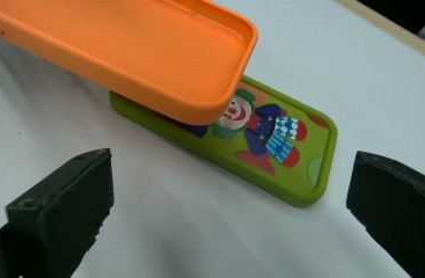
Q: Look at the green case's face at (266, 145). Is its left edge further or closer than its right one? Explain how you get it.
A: Normal (right, down, forward): x=0.20, y=-0.54, z=-0.82
Result: closer
